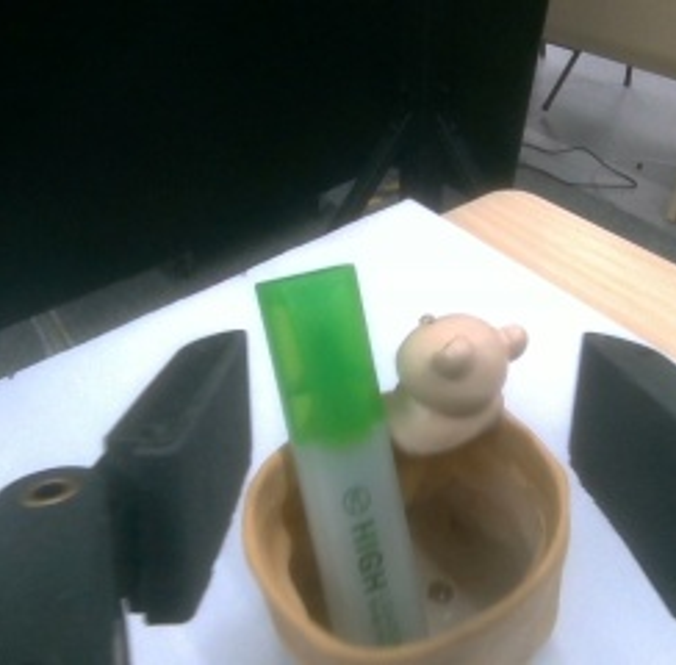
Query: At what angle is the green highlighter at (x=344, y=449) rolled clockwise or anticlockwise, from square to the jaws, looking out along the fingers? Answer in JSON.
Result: {"direction": "anticlockwise", "degrees": 12}
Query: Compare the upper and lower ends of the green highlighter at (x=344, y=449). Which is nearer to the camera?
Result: Upper
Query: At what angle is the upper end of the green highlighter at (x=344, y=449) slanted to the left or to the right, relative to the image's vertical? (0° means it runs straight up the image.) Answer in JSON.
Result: {"direction": "left", "degrees": 12}
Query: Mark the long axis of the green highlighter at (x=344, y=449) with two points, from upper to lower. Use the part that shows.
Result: (x=307, y=272) and (x=385, y=645)
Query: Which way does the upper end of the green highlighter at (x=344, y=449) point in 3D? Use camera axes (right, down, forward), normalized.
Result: [-0.20, -0.97, -0.13]
